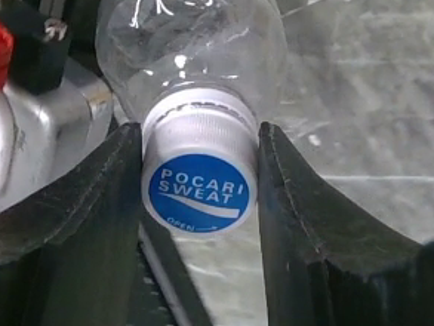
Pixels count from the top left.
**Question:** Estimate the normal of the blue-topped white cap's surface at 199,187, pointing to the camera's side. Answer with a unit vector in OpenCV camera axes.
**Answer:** x=-0.05, y=0.56, z=-0.82

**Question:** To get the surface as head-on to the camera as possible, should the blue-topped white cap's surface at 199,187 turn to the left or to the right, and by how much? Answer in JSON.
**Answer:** {"turn": "right", "degrees": 5}

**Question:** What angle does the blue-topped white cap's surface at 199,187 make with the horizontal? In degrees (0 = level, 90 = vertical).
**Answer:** 22 degrees

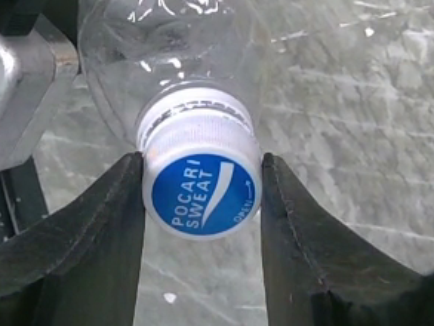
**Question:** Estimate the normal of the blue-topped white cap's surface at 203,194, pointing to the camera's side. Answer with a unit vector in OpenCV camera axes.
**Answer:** x=0.09, y=0.50, z=-0.86

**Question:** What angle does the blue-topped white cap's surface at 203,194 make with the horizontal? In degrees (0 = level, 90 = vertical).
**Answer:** 16 degrees

